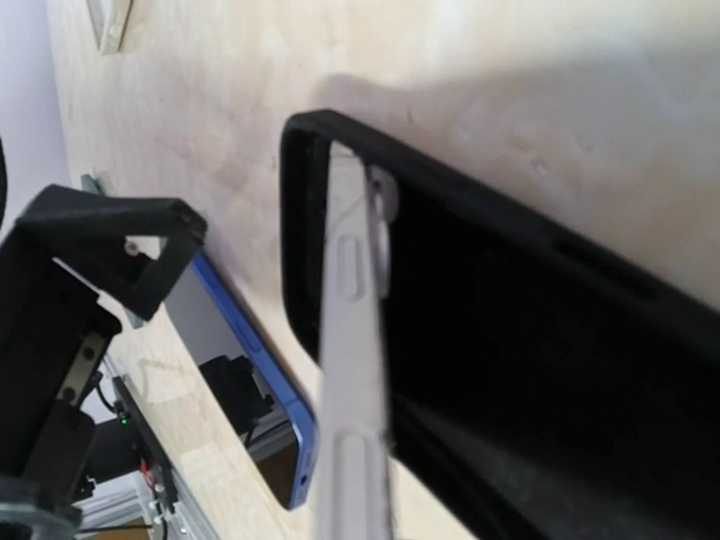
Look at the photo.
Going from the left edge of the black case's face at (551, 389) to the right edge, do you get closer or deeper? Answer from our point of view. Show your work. Normal (right, down, forward): (-0.82, 0.25, -0.52)
Result: Closer
